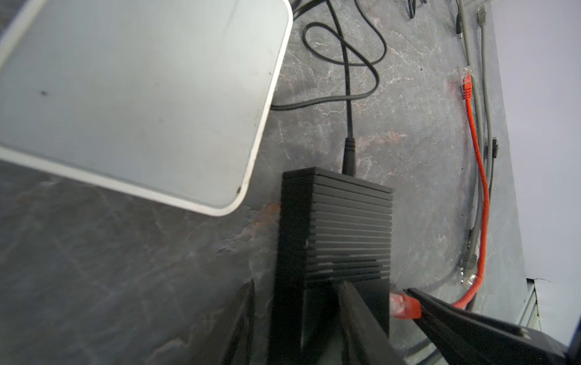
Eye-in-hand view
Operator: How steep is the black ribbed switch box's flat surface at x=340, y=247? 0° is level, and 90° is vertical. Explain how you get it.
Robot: Normal (right, down, forward): x=0.54, y=-0.10, z=-0.83
Up: x=0.56, y=-0.08, z=-0.82
Result: 2 degrees
